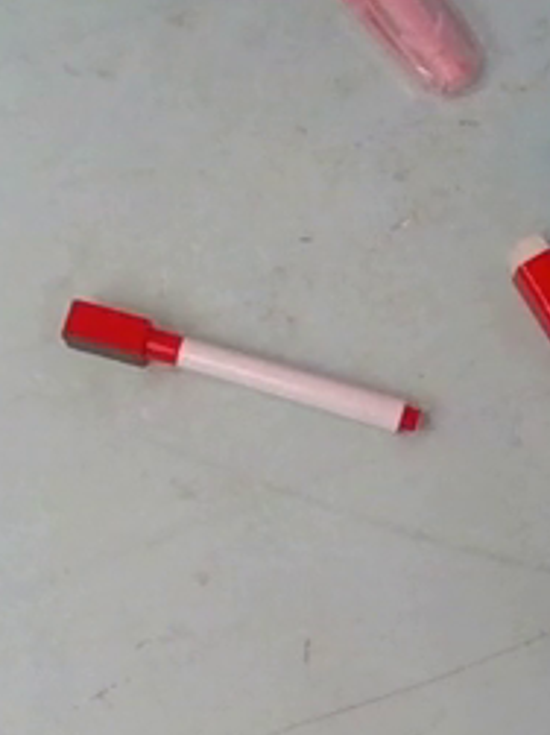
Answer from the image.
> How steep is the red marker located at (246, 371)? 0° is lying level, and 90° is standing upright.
3 degrees.
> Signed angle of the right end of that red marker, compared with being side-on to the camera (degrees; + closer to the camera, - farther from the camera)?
5
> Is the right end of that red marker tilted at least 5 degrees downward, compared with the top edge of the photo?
Yes.
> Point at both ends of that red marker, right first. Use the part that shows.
(422, 422) and (66, 319)
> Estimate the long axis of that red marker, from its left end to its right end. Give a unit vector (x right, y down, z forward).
x=0.96, y=0.27, z=-0.06
